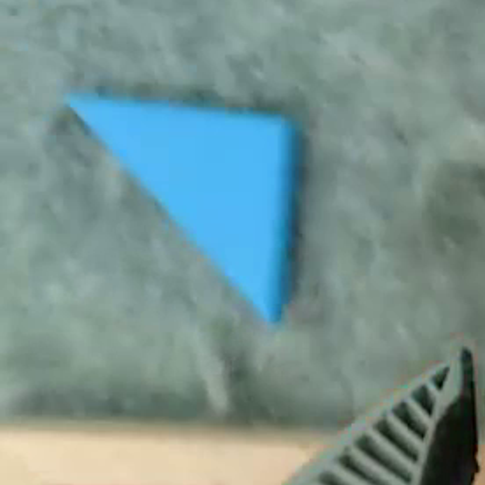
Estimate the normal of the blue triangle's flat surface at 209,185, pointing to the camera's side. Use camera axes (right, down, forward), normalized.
x=-0.20, y=0.02, z=-0.98

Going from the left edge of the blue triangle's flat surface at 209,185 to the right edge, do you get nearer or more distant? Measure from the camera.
nearer

